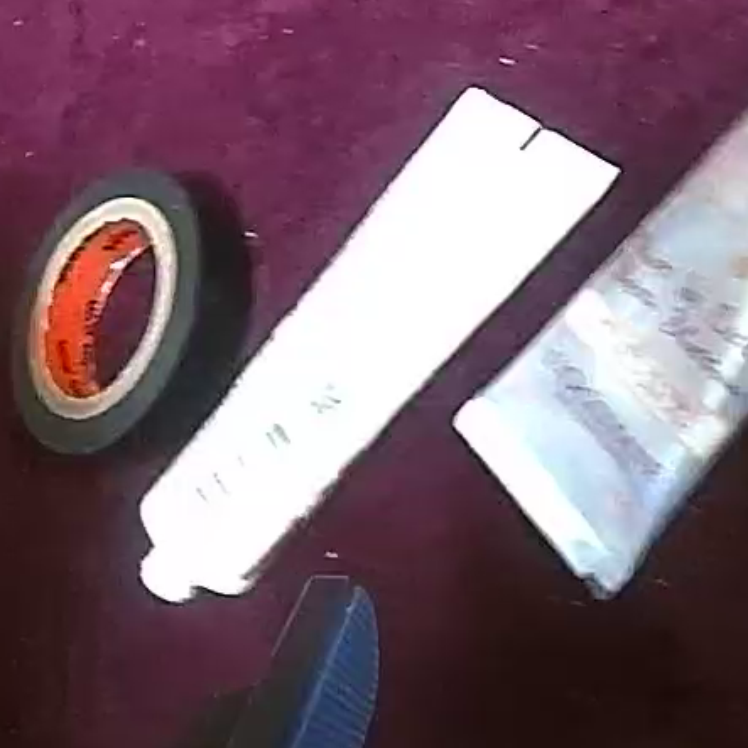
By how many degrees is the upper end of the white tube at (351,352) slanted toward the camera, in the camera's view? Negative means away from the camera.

7

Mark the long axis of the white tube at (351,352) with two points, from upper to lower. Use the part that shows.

(558,116) and (153,593)

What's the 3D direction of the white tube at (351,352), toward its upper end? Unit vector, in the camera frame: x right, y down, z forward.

(0.65, -0.75, -0.11)

